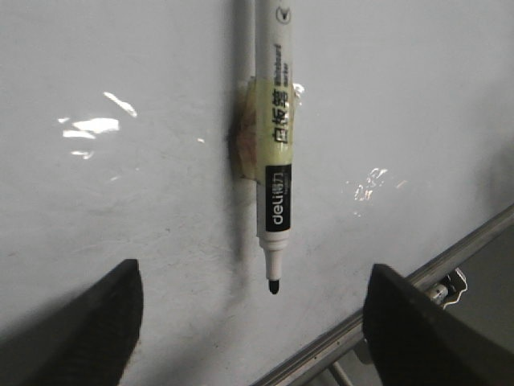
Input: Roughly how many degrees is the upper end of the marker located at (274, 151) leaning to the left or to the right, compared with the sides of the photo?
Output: 0 degrees.
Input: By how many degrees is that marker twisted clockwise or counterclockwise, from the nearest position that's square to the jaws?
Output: CCW by 3 degrees.
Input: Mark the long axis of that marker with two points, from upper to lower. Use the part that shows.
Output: (274, 0) and (275, 293)
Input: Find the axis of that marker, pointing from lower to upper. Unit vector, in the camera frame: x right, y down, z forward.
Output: x=-0.01, y=-0.98, z=-0.22
